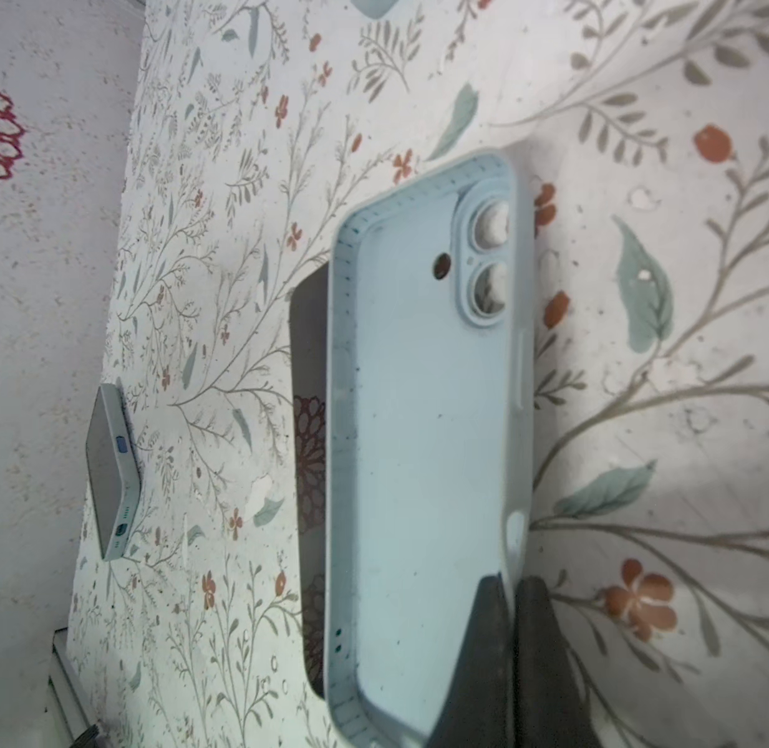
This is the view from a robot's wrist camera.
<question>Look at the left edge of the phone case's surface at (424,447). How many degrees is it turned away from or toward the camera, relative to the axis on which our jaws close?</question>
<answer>Away from the camera by 35 deg</answer>
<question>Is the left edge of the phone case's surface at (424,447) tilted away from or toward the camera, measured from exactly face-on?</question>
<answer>Away from the camera</answer>
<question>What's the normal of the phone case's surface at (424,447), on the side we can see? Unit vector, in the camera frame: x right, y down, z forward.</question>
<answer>[-0.79, -0.08, -0.61]</answer>
